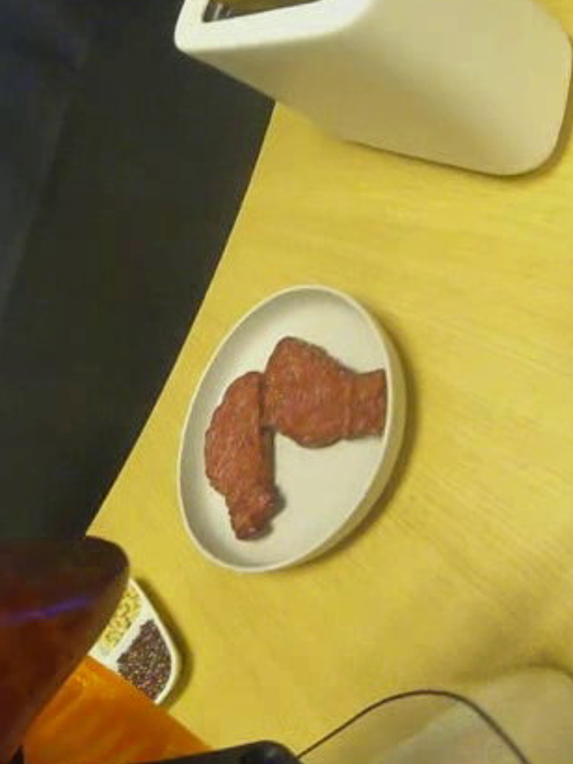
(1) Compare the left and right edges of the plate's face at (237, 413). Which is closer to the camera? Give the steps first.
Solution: Normal (right, down, forward): [-0.66, -0.20, -0.73]
Result: The right edge
